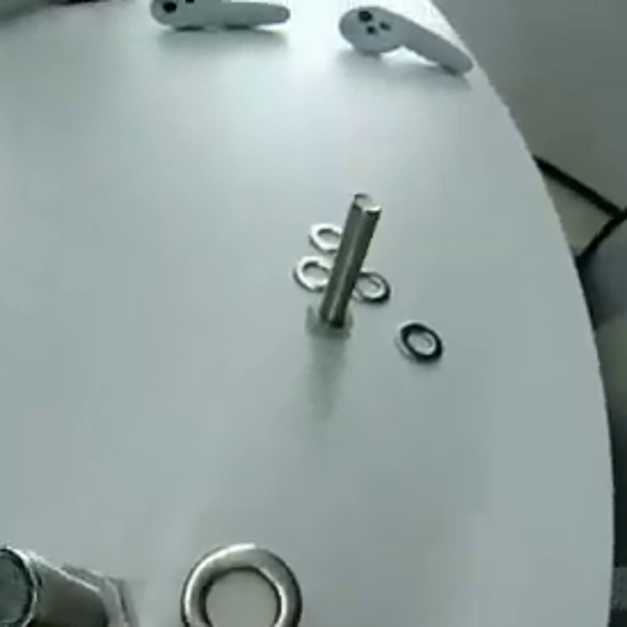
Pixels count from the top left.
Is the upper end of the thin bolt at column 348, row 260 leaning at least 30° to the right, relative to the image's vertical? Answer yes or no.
no
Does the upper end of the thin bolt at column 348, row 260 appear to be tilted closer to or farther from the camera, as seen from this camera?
closer
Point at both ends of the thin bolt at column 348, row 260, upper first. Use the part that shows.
column 368, row 196 and column 327, row 325
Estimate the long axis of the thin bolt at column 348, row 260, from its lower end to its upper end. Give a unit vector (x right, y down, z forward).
[0.19, -0.63, -0.76]
